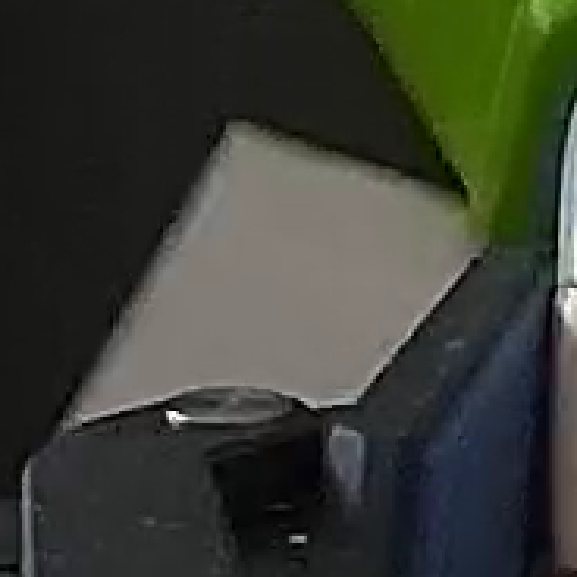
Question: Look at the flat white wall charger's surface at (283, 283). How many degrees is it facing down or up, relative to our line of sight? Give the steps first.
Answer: Normal (right, down, forward): [-0.39, -0.46, -0.80]
Result: Up by 30 degrees

